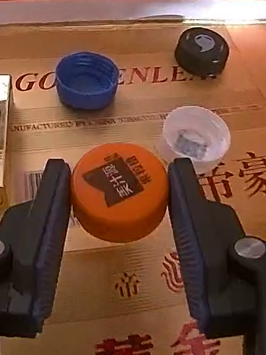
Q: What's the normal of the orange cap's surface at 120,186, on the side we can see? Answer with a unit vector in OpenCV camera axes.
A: [0.03, -0.52, -0.86]
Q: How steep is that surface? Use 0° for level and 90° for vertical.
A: 8 degrees
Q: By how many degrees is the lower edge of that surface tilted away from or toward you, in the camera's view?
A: Toward me by 30 degrees
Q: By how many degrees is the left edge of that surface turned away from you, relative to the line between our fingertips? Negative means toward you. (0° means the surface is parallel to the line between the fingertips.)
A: 0
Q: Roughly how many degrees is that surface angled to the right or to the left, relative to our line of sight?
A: 0 degrees
